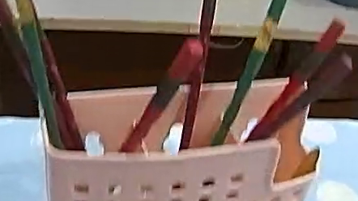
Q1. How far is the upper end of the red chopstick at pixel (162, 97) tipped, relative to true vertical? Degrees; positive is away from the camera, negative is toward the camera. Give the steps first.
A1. Ends: upper (199, 40); lower (124, 153)
Axis, lower to upper (right, down, forward): x=0.43, y=-0.60, z=-0.67
Up: x=0.13, y=-0.83, z=-0.54
Result: -14

